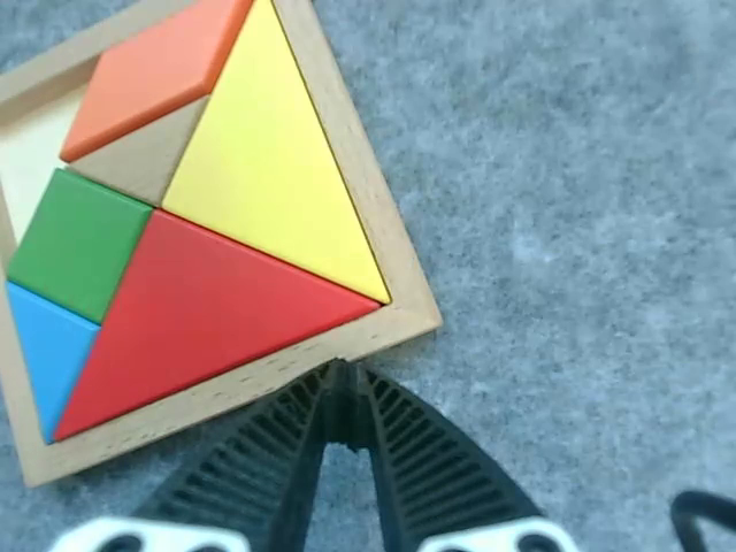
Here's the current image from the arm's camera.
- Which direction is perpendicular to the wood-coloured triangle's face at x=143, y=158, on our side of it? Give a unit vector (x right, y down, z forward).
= [-0.22, -0.14, -0.97]
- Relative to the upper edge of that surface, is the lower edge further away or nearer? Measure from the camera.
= nearer
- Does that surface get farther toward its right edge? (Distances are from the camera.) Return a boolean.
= false
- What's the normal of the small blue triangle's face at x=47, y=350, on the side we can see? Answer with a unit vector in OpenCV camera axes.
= [-0.19, -0.10, -0.98]
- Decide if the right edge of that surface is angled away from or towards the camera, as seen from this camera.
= towards
